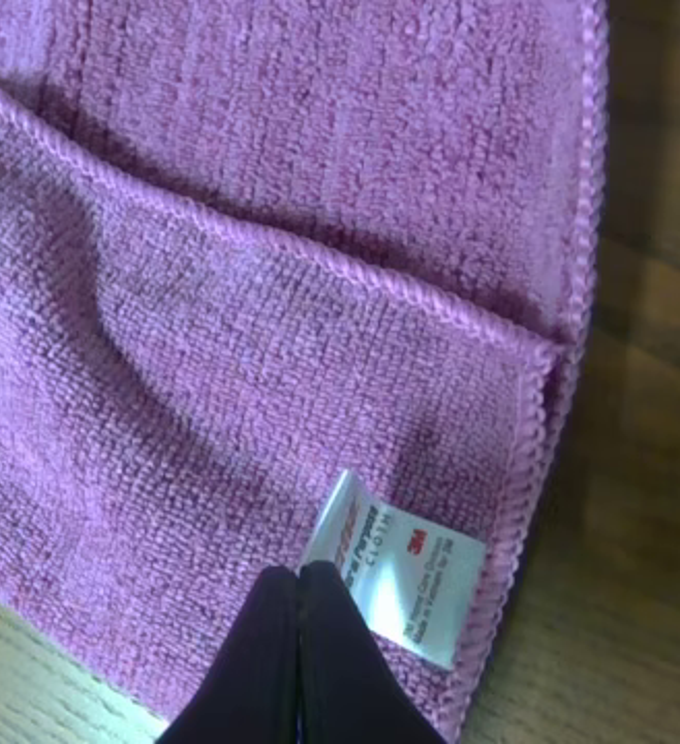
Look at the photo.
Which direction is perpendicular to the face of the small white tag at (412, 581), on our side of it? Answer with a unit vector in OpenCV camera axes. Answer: [-0.22, -0.09, -0.97]
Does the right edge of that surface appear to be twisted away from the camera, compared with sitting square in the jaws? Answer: Nope
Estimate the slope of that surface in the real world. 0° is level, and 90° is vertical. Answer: 4 degrees
